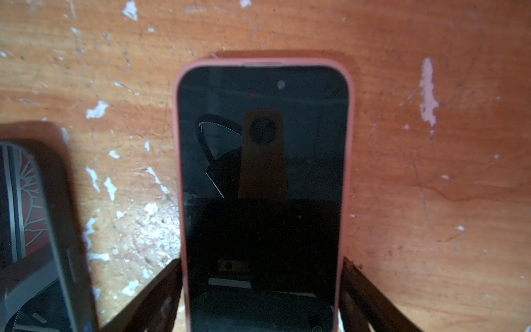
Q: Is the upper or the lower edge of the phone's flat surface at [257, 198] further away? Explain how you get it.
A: Normal (right, down, forward): [0.00, 0.13, -0.99]
Result: the lower edge
